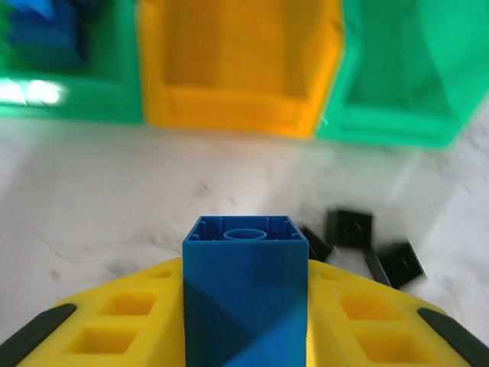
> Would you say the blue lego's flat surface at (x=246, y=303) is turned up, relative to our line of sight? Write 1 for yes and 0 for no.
0
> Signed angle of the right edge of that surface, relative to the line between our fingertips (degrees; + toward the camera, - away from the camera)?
-2
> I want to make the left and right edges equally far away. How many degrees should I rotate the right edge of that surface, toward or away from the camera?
turn it toward the camera by 2 deg
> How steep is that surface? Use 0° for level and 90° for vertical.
17 deg
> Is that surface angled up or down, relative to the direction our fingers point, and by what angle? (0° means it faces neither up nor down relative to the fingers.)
up by 24 deg
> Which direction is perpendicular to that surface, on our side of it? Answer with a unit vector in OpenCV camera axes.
x=0.02, y=0.10, z=-0.99
